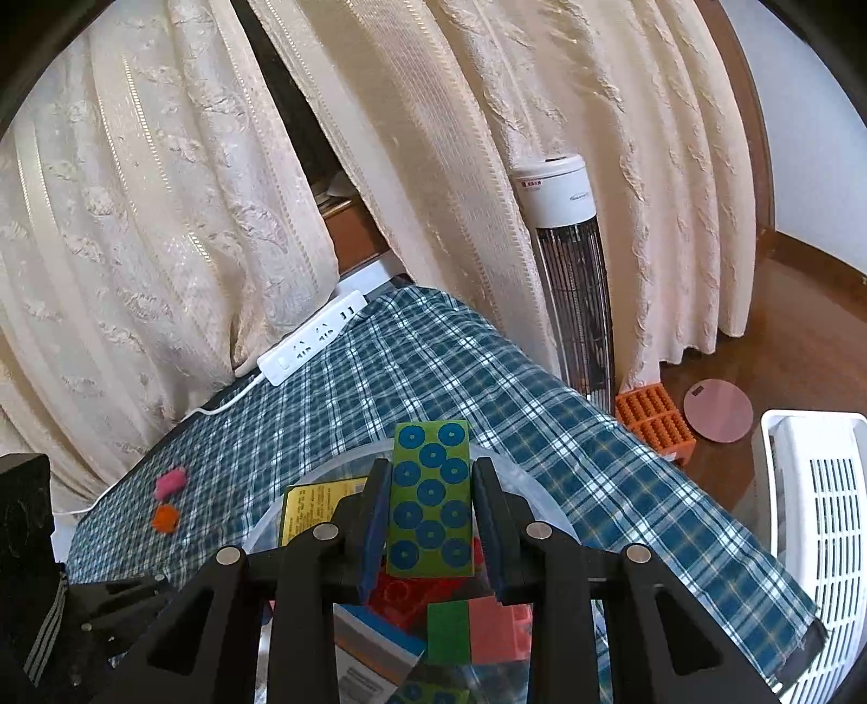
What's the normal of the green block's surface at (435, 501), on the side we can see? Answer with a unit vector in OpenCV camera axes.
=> [-0.04, -0.60, -0.80]
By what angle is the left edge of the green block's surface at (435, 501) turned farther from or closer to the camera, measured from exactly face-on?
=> farther from the camera by 2 deg
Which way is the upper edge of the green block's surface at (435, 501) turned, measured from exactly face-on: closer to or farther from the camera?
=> farther from the camera
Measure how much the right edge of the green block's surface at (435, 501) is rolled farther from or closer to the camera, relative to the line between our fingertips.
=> closer to the camera by 2 deg
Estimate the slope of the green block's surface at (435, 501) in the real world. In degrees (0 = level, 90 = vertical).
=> 28 deg
